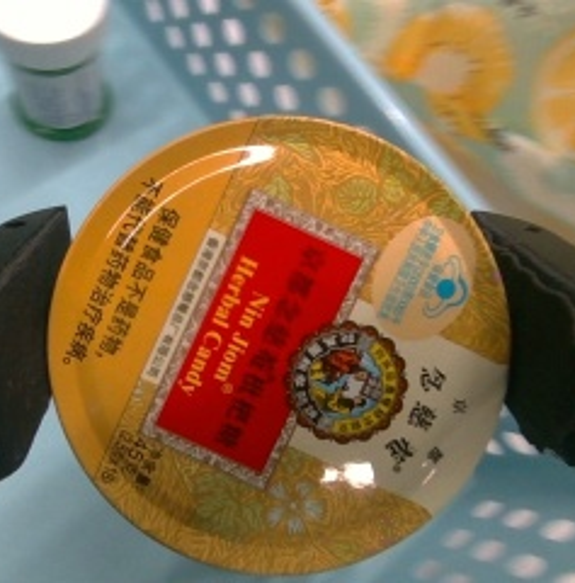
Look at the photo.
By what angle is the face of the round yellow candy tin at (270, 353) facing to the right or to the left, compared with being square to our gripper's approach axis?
Left by 1 degree
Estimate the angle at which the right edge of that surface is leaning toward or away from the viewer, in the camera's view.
Away by 4 degrees
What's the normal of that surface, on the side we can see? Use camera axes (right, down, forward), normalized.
[0.10, 0.04, -0.99]
